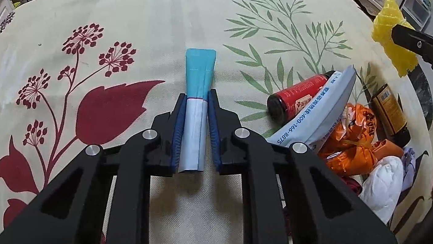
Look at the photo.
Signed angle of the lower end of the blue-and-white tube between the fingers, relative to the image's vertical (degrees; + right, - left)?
-6
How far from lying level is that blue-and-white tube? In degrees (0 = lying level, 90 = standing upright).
1 degree
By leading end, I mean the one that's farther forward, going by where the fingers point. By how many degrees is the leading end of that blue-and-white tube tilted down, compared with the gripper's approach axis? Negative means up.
-33
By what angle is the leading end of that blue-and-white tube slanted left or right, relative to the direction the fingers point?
Right by 6 degrees
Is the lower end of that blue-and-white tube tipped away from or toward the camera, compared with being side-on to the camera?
Toward the camera
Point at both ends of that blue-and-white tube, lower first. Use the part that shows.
190,172 and 202,49
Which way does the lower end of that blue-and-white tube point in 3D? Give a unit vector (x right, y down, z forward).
(-0.03, 0.93, -0.36)
